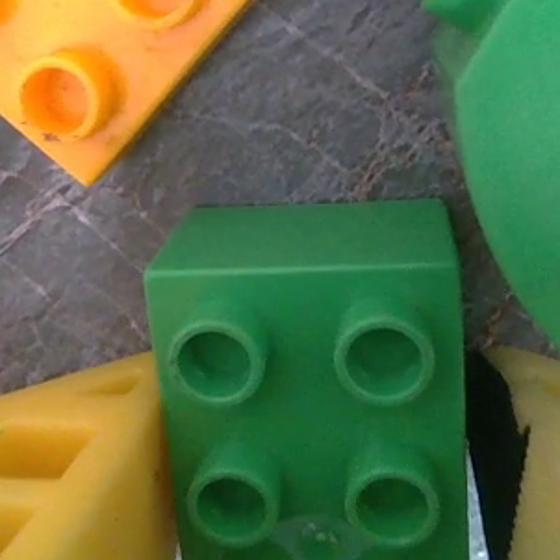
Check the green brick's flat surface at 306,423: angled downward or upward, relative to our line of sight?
Downward
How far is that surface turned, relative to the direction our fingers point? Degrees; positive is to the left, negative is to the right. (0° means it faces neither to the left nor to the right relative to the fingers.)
3
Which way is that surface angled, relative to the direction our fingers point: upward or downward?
Upward
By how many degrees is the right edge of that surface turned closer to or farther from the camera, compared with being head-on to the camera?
5° closer to the camera
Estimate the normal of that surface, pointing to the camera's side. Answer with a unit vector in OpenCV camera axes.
[-0.11, 0.39, -0.91]
